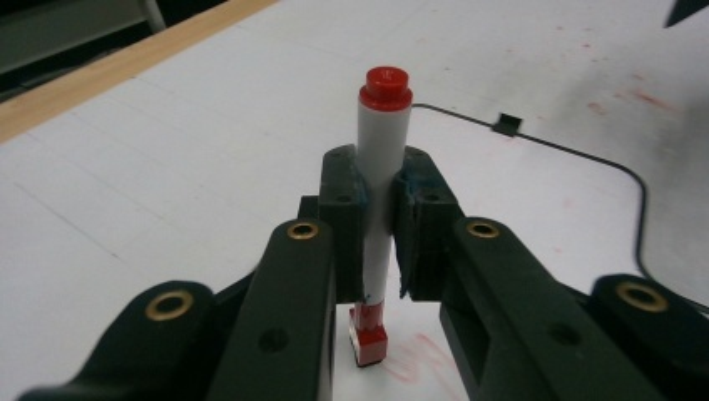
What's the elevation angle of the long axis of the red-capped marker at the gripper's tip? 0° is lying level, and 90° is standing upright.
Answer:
70 degrees.
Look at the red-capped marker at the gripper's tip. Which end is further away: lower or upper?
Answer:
Lower.
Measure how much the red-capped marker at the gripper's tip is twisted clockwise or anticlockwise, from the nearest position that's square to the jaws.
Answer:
Clockwise by 2 degrees.
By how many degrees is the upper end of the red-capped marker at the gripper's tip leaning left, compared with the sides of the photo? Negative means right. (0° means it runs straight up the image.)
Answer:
-4
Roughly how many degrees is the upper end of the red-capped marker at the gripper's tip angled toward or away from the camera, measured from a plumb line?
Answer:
Away by 20 degrees.
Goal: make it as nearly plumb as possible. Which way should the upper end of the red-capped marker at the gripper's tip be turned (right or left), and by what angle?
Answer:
Turn it left by 1 degree.
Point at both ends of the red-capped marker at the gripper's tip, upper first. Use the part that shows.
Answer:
386,67 and 367,365
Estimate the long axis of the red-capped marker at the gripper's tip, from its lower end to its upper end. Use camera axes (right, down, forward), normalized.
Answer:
[0.03, -0.88, -0.47]
